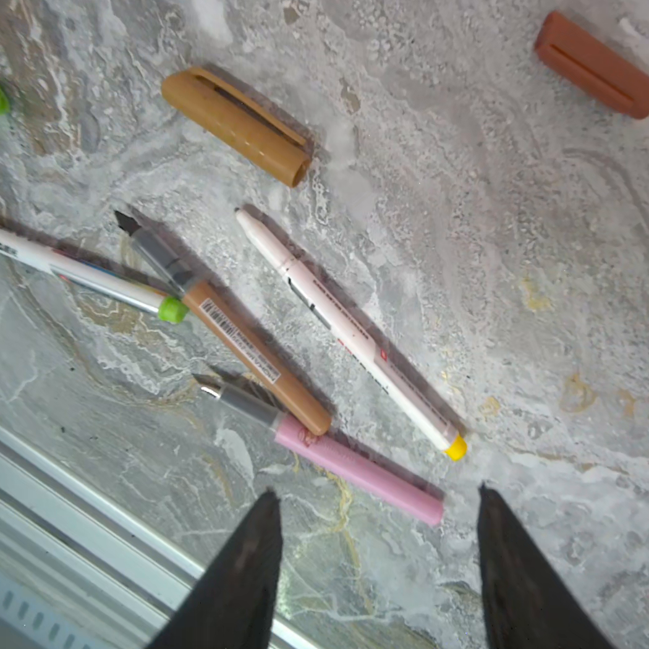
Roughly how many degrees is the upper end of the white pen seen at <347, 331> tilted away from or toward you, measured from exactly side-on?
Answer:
6 deg toward
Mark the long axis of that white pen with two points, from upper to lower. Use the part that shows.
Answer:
<237, 209> and <461, 457>
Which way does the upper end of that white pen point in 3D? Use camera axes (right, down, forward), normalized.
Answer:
(-0.69, -0.72, -0.05)
